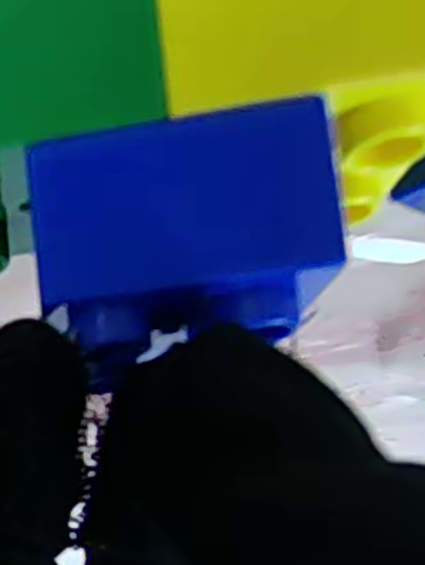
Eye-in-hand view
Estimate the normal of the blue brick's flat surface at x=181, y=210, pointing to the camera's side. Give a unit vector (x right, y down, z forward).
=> [0.17, -0.25, -0.95]
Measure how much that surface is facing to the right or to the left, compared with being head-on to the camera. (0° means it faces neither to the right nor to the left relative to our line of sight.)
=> Right by 8 degrees
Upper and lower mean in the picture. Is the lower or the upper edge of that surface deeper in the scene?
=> Upper
